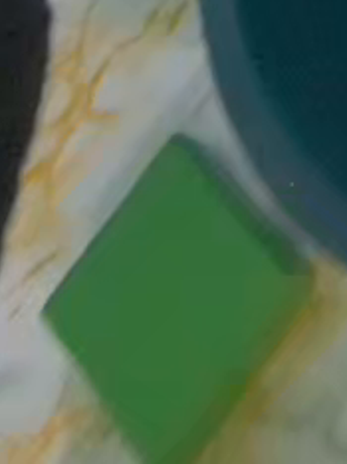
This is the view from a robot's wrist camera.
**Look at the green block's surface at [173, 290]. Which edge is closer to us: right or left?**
Right.

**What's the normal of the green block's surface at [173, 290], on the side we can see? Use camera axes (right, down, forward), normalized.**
[-0.41, -0.03, -0.91]

